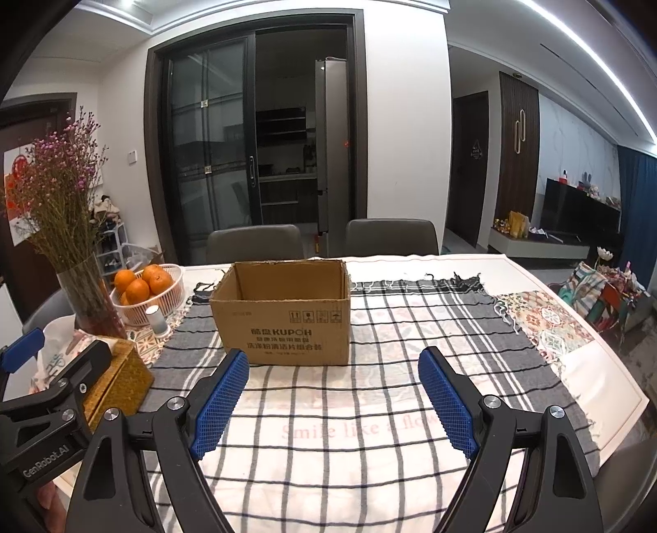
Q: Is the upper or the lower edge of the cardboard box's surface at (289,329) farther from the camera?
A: The lower edge.
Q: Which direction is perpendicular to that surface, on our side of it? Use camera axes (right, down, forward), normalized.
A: [-0.01, 0.45, -0.89]
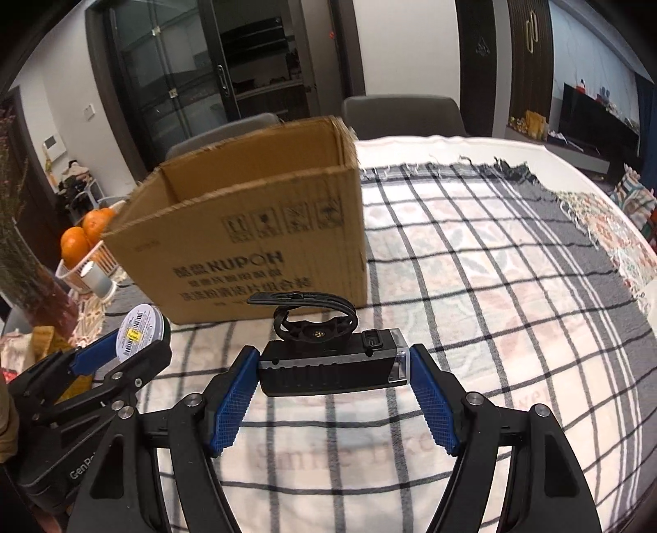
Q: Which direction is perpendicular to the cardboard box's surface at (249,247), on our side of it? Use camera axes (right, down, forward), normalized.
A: [0.04, 0.73, -0.68]
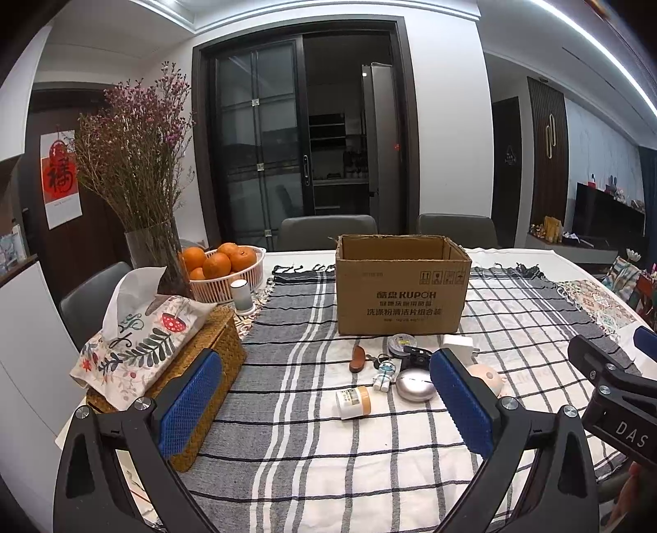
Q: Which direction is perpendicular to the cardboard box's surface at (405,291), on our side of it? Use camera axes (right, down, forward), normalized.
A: [-0.12, 0.41, -0.90]
